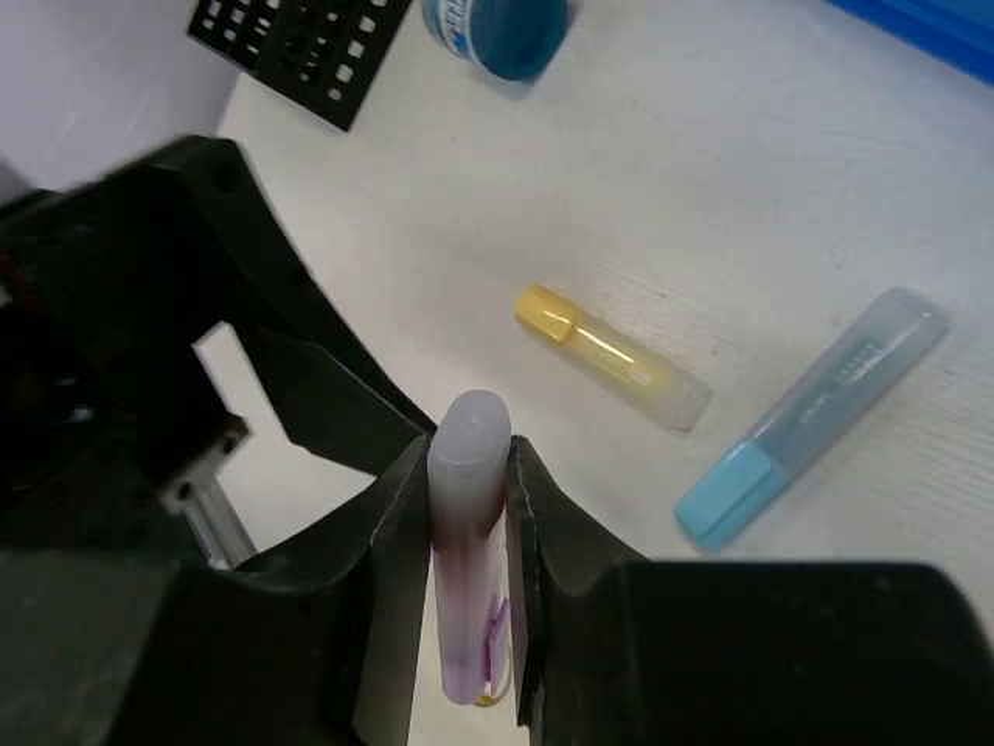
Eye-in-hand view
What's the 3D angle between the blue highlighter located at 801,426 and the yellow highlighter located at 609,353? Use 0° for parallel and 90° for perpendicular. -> 80 degrees.
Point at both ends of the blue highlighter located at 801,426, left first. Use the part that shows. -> 686,536 and 931,302
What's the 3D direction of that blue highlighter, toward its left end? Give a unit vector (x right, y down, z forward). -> (-0.63, 0.74, 0.25)
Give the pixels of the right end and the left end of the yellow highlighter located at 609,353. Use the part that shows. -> 701,415 and 520,294
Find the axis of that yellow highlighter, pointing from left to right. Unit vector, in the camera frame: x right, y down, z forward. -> (0.61, 0.50, -0.62)
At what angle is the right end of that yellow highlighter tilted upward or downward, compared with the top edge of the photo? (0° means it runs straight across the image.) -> Down by 34 degrees.
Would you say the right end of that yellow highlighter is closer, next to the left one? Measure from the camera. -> Yes.
